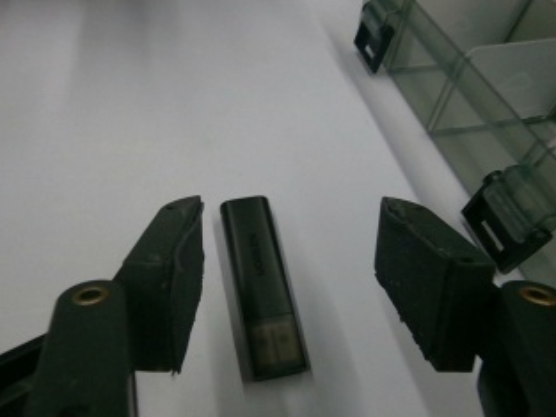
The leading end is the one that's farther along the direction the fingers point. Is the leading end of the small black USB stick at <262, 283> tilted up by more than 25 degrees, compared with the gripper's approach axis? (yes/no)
yes
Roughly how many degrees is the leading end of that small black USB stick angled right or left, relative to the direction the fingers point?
left by 14 degrees
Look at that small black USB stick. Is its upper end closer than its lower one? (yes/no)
no
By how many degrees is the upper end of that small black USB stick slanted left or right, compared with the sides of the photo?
left by 12 degrees
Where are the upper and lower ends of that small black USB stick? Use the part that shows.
<244, 197> and <282, 376>
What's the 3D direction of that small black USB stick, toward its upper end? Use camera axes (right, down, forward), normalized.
x=-0.22, y=-0.81, z=0.55
